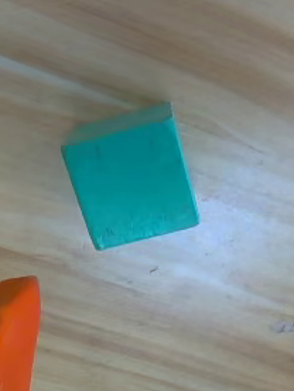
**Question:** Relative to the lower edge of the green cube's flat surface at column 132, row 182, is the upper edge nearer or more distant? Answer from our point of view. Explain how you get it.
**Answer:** Normal (right, down, forward): x=-0.02, y=0.27, z=-0.96
Result: nearer

